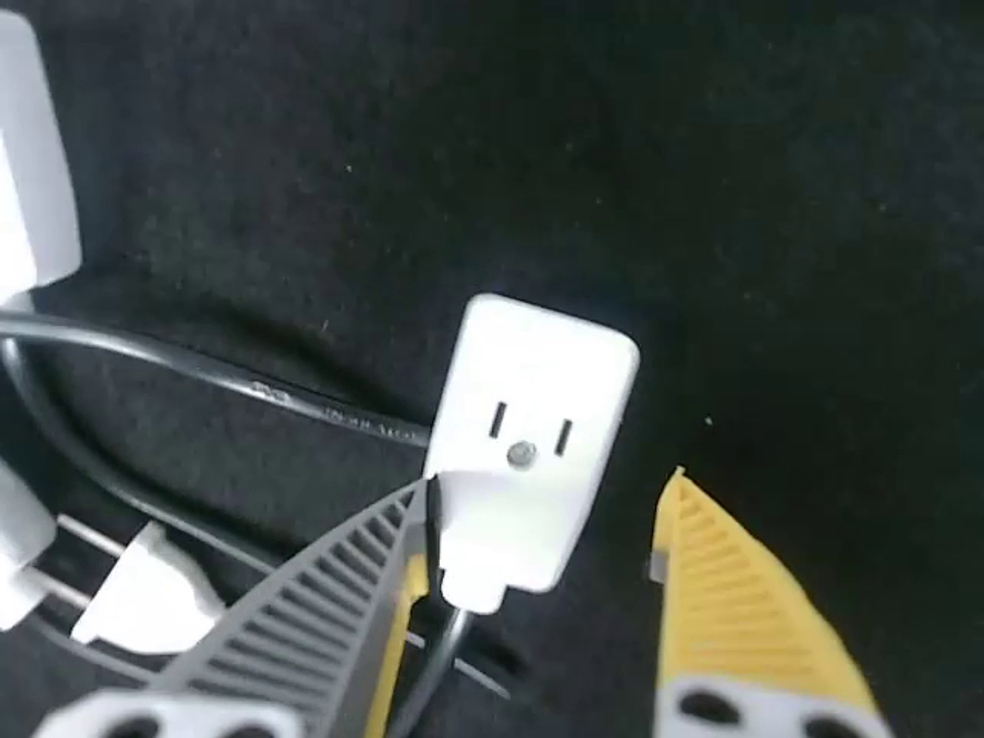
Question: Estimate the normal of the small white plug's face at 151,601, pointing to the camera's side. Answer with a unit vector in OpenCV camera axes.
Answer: x=-0.03, y=0.17, z=-0.99

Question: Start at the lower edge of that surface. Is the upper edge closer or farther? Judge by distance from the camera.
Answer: Closer

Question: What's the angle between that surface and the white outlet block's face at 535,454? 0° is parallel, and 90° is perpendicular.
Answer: 5 degrees

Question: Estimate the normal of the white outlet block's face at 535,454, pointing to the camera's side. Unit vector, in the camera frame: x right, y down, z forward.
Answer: x=-0.07, y=0.23, z=-0.97

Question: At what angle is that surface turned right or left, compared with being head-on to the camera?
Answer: 1 degree left

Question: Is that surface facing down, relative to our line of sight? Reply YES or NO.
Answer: YES

